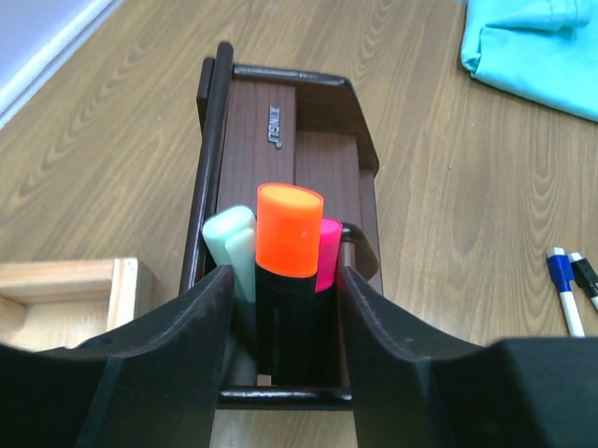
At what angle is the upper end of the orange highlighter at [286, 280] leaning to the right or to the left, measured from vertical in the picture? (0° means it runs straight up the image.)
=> to the right by 1 deg
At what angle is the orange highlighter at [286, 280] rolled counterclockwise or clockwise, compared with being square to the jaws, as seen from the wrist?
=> clockwise by 3 deg
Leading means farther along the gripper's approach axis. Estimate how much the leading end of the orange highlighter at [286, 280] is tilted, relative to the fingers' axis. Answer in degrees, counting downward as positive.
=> -66
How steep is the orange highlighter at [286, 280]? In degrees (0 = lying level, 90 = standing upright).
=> 51 deg
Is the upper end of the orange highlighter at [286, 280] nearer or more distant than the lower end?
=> nearer
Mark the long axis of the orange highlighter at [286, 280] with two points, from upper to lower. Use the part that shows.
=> [289, 183] and [284, 385]
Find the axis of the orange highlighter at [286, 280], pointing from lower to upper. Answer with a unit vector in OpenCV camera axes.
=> x=0.04, y=-0.91, z=-0.42
